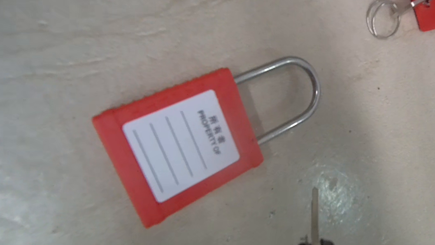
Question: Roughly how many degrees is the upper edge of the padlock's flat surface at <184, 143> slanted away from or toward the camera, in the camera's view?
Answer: toward by 7°

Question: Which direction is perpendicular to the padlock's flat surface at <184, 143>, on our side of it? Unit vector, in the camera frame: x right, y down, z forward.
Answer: (0.22, 0.05, -0.97)

